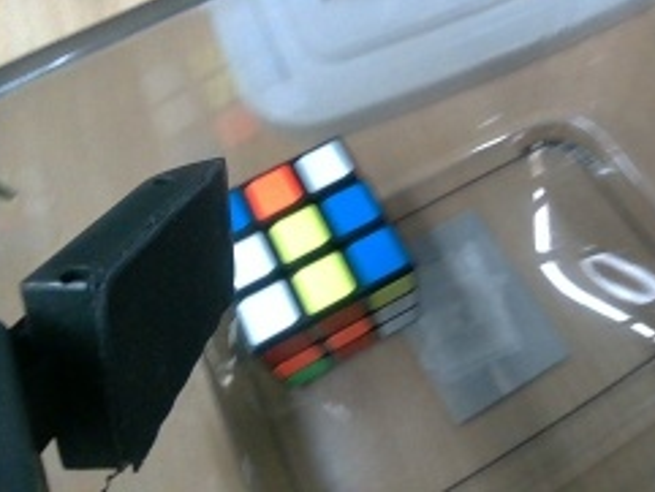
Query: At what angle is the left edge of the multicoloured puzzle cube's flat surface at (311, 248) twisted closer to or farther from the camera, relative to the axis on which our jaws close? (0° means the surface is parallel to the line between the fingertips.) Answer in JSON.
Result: {"direction": "farther", "degrees": 1}
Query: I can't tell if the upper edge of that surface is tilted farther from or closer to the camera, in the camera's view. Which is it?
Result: Farther.
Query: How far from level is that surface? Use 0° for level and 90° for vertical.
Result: 7°.
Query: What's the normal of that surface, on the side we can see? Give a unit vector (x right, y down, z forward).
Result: [-0.15, -0.25, -0.96]
